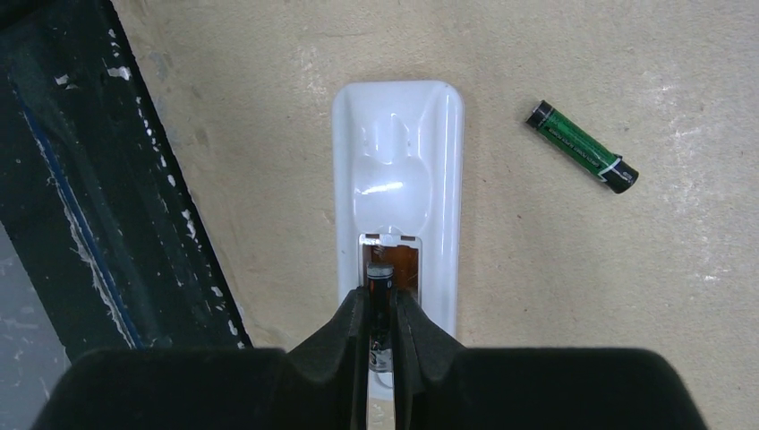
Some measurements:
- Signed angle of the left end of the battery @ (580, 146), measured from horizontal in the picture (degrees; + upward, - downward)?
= 37
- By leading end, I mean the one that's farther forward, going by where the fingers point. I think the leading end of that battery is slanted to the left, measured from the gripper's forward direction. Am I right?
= Yes.
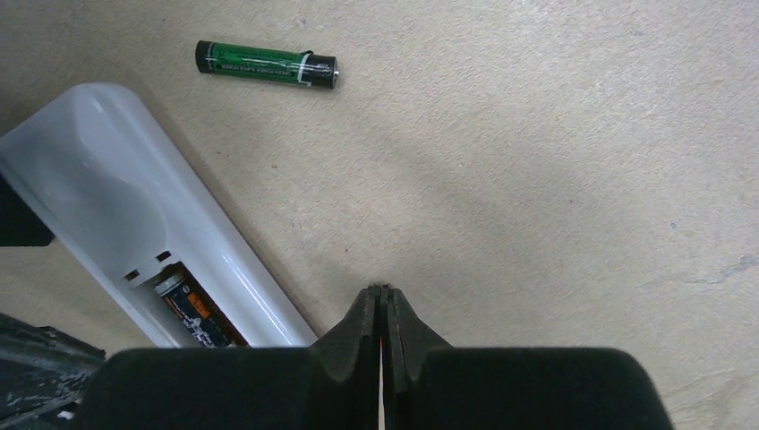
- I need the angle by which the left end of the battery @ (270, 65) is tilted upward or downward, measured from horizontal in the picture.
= 8 degrees up.
